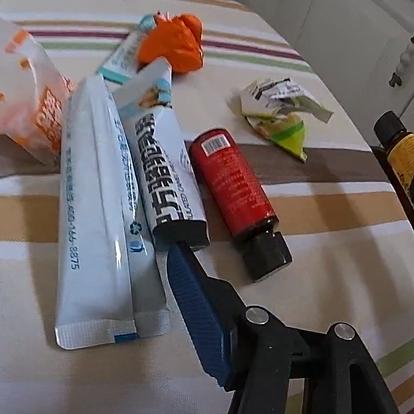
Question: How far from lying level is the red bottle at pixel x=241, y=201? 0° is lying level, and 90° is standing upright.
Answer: 4°

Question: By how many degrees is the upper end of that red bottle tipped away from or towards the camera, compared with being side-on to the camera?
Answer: 17° away from the camera

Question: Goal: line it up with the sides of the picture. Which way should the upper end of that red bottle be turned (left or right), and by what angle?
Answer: turn it 27° right

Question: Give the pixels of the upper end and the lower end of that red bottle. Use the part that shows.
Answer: x=203, y=133 and x=274, y=271

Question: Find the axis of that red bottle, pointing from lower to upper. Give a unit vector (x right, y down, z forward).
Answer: x=-0.42, y=-0.85, z=0.31

